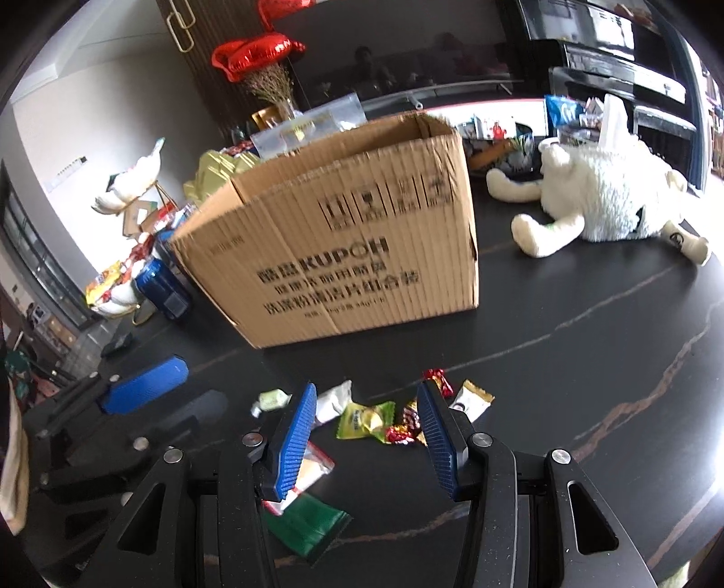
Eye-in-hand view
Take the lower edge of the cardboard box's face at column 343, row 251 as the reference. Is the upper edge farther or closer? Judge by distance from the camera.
Closer
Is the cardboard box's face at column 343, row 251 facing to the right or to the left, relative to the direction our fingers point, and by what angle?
Left by 1 degree
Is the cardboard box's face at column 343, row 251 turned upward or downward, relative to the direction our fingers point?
Down
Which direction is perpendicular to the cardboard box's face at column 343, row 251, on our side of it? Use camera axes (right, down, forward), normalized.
[-0.03, 0.71, -0.71]
